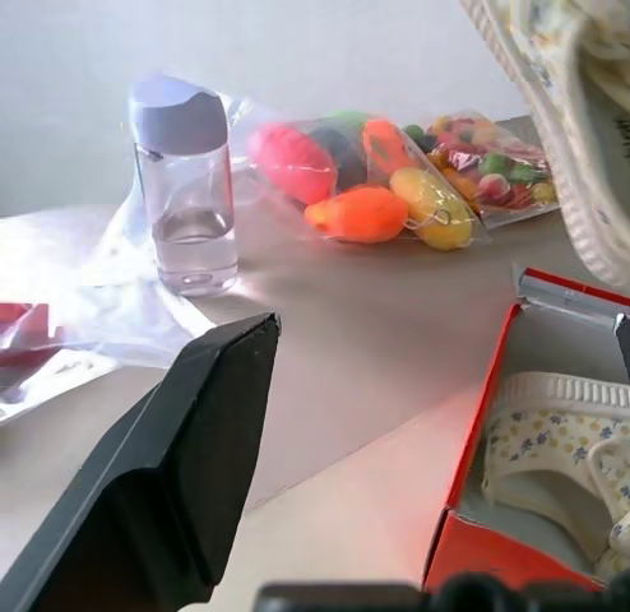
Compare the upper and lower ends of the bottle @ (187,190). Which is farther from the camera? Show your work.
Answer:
Ends: lower (203,295); upper (169,74)
Axis, upper to lower (right, down, forward): x=0.03, y=0.87, z=0.49
Result: the lower end
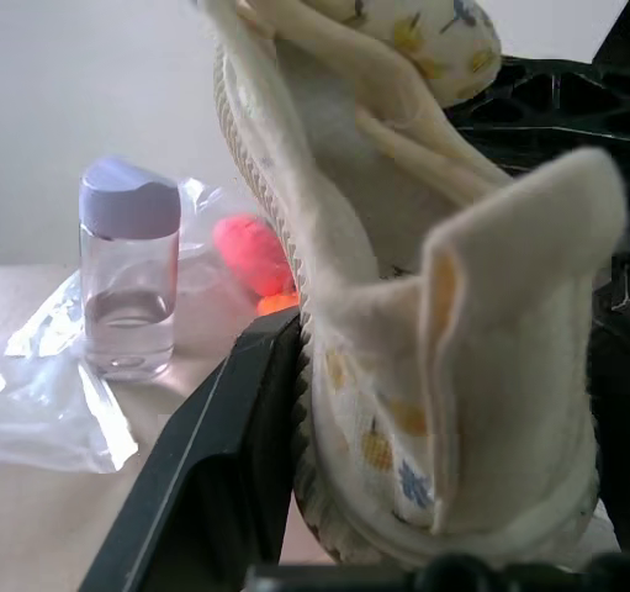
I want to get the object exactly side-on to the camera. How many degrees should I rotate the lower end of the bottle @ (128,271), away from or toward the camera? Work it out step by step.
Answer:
Ends: lower (130,381); upper (128,159)
Axis, upper to lower (right, down, forward): x=-0.12, y=0.93, z=0.35
Result: turn it 20 deg toward the camera
